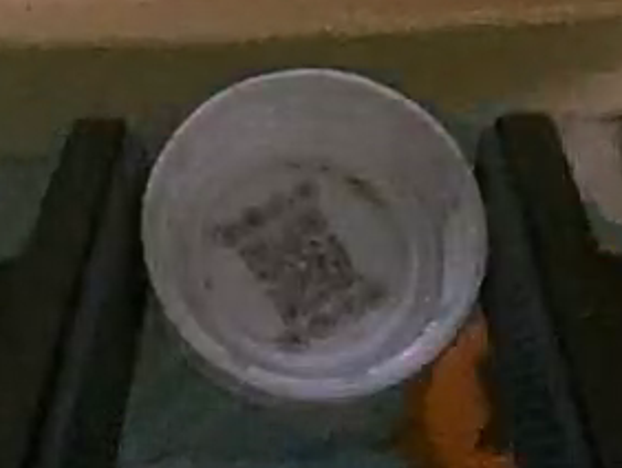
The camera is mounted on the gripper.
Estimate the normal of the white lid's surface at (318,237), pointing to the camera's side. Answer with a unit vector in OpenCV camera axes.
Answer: (0.05, -0.19, -0.98)
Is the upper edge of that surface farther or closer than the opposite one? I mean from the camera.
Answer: farther
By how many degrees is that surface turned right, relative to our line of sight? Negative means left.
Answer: 3
